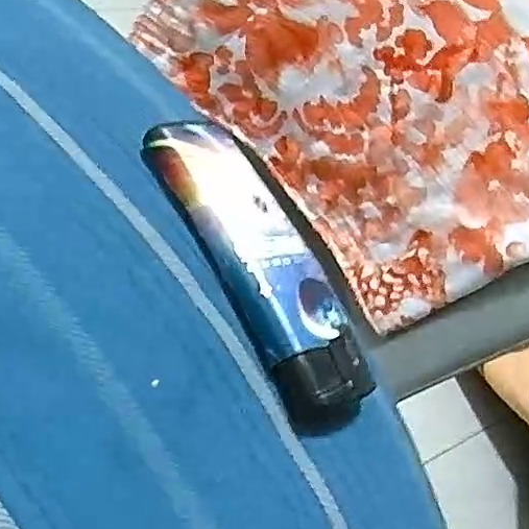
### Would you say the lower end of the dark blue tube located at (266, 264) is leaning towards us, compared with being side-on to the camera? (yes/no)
yes

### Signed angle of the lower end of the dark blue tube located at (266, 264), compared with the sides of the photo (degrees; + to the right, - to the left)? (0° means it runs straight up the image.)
30

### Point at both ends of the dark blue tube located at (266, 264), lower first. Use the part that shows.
(342, 420) and (171, 119)

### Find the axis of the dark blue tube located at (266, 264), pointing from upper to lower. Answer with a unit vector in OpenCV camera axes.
[0.42, 0.84, -0.33]

